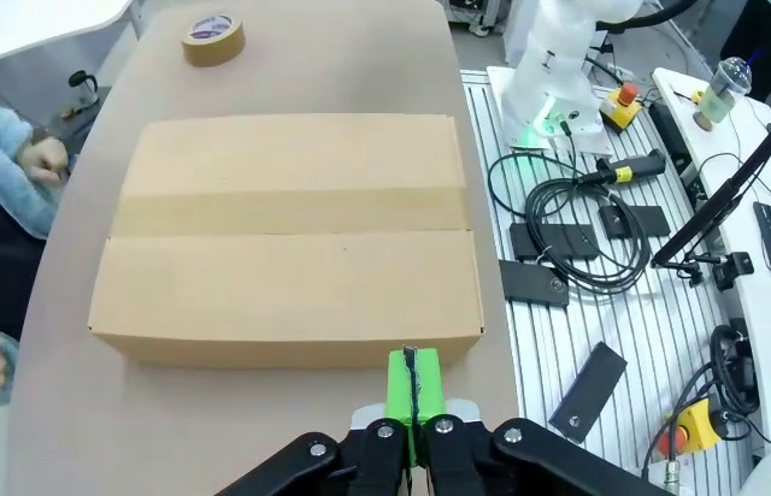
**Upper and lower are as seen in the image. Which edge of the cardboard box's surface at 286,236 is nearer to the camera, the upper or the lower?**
lower

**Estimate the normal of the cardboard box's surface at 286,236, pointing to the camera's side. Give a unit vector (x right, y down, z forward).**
(0.06, -0.48, -0.88)

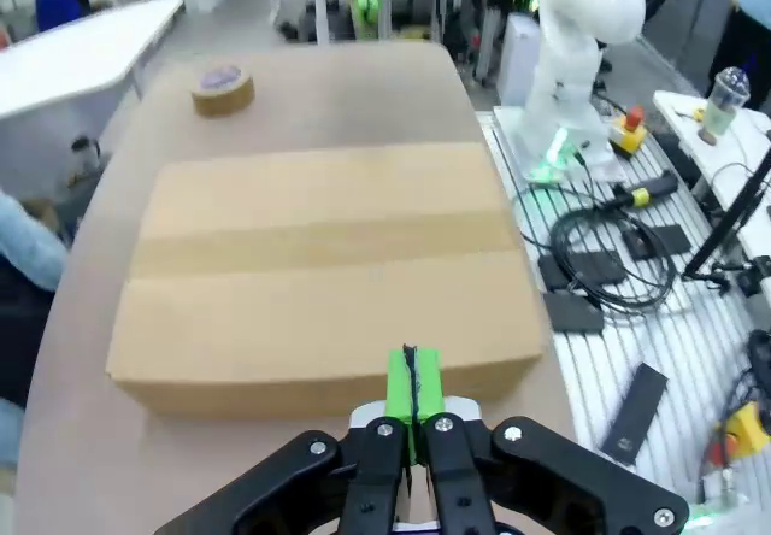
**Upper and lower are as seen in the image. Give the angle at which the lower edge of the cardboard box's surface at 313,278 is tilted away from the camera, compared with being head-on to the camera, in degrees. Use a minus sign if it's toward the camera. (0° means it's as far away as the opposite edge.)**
-33

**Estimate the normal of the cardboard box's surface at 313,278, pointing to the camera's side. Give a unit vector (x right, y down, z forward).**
(0.02, -0.57, -0.82)

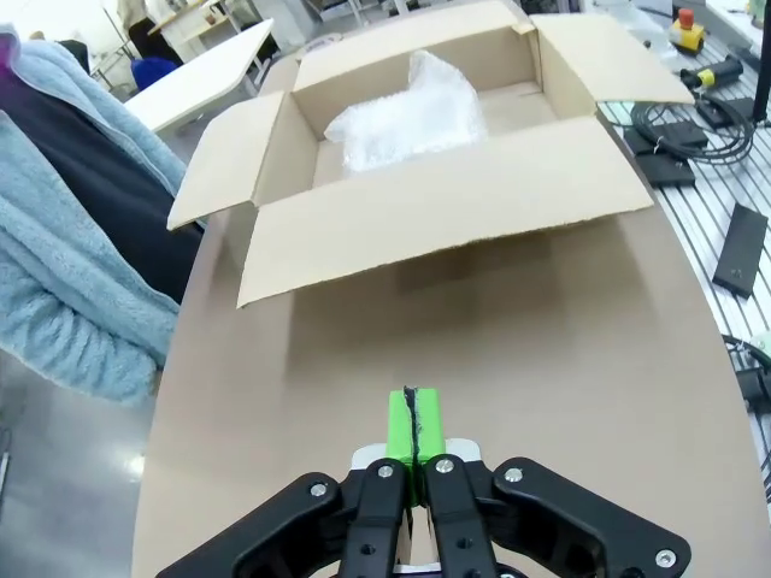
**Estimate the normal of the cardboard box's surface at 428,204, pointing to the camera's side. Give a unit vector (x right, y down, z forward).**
(-0.32, -0.56, -0.76)

